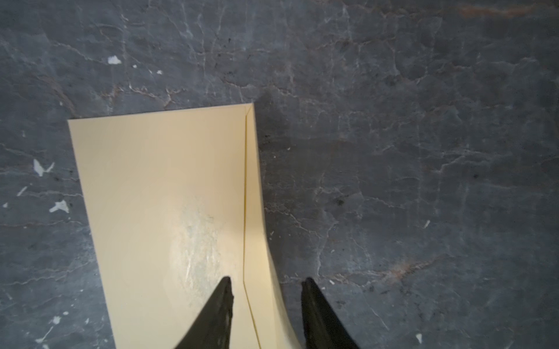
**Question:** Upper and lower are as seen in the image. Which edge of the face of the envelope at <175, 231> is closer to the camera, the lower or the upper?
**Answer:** The upper edge

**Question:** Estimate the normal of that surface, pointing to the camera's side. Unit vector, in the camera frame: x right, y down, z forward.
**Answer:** x=0.13, y=0.12, z=-0.98

